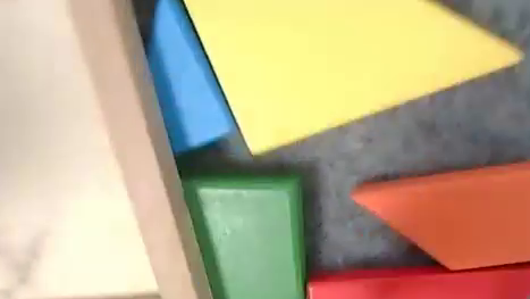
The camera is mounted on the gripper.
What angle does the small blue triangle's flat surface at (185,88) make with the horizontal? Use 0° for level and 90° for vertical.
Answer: 4°
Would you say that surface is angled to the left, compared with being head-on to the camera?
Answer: yes
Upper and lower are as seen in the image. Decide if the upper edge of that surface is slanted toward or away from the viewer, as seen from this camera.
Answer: toward the viewer
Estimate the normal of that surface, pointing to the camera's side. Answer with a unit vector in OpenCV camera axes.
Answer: (-0.25, 0.23, -0.94)
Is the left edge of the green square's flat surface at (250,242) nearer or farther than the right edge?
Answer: farther
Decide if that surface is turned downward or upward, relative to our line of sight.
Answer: downward
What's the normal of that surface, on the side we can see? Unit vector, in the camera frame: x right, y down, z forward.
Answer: (-0.20, 0.22, -0.95)
